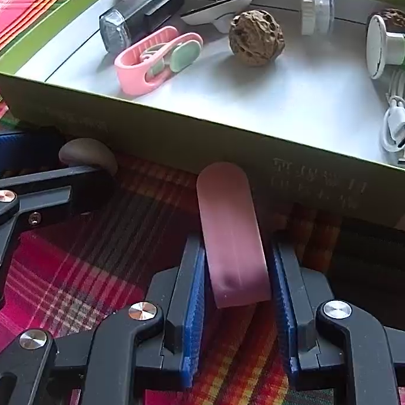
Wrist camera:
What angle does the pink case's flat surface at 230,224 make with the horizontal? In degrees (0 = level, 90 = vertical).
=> 6 degrees
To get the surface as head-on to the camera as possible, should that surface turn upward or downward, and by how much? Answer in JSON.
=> {"turn": "down", "degrees": 21}
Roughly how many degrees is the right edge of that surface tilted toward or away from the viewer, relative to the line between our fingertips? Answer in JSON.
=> {"direction": "toward", "degrees": 2}
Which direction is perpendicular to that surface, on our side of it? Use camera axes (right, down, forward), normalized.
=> [-0.11, -0.42, -0.90]
